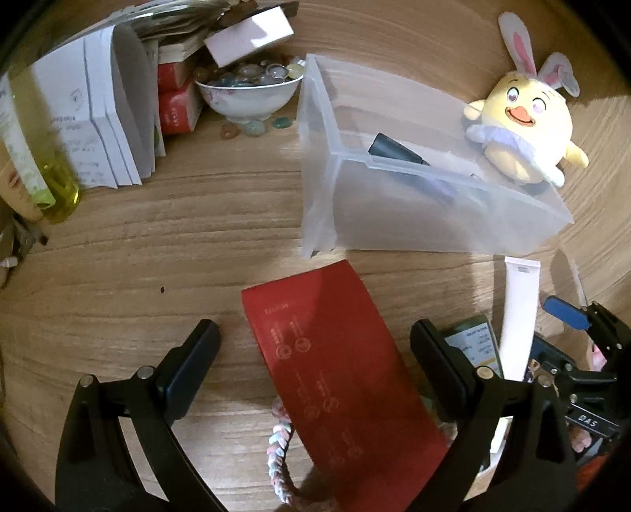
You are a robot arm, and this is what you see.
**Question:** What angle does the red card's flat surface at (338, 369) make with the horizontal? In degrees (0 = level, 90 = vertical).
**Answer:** 7°.

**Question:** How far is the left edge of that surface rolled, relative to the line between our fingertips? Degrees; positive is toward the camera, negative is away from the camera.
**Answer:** 5

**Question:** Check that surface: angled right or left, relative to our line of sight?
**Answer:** Right.

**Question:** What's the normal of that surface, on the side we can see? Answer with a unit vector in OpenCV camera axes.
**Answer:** (0.10, -0.58, -0.81)

